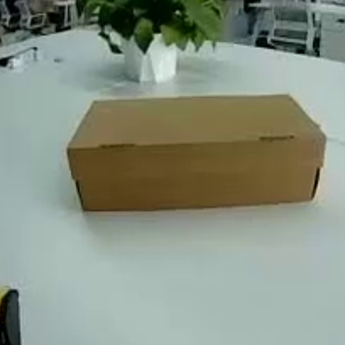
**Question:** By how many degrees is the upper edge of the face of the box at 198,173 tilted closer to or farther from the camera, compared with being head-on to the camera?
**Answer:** 34° closer

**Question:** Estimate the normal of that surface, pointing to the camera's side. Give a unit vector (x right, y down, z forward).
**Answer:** x=-0.01, y=0.55, z=-0.83

